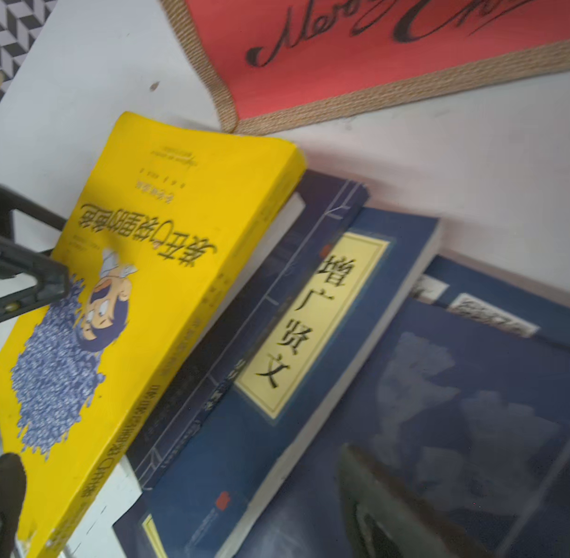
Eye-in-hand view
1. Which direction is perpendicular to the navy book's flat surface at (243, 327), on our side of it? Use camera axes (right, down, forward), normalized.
(-0.32, -0.38, -0.87)
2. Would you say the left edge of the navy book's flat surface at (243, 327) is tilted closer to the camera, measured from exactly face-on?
no
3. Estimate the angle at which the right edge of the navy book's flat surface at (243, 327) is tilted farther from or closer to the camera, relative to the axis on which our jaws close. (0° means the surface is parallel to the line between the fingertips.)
closer by 39°
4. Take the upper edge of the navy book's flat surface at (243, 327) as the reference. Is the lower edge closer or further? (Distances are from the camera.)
closer
